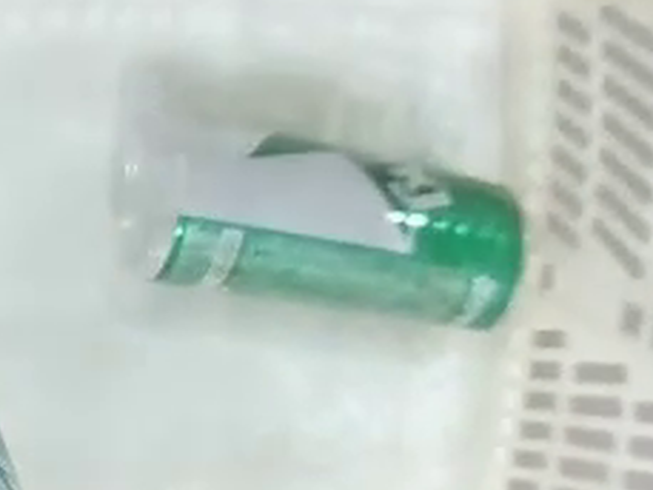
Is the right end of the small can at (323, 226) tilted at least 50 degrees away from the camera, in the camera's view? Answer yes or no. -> no
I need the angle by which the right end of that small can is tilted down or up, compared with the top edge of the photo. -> down by 10 degrees
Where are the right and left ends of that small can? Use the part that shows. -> (523, 265) and (120, 192)
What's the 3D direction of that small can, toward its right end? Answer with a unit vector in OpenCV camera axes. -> (0.90, 0.15, 0.42)
